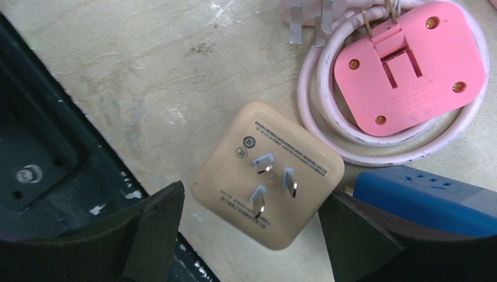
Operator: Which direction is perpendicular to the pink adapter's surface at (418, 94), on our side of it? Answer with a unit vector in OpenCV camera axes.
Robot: (-0.32, 0.27, -0.91)
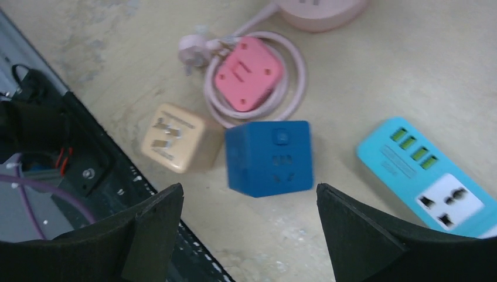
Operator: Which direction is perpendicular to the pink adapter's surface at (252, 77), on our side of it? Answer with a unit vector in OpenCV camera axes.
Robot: (-0.51, 0.15, -0.85)
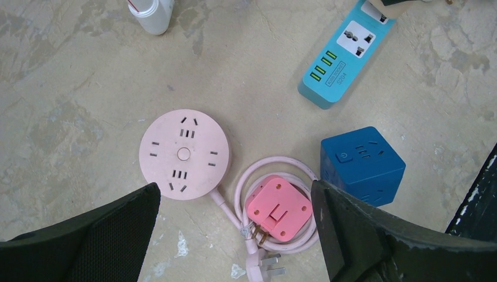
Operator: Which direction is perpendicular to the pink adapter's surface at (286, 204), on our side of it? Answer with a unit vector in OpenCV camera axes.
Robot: (0.17, 0.09, -0.98)
